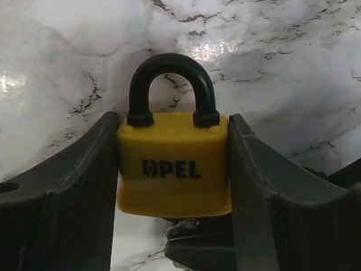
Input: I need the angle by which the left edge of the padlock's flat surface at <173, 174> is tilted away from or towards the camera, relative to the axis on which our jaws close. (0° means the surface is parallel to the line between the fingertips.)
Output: away from the camera by 2°
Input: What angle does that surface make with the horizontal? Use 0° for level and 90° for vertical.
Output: 18°
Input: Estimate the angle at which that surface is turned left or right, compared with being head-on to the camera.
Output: left by 6°
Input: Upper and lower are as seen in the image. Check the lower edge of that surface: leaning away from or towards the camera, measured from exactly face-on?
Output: away from the camera
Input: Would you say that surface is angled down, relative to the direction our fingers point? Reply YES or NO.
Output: NO
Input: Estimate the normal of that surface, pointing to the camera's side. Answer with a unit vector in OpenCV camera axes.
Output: [-0.07, 0.44, -0.89]
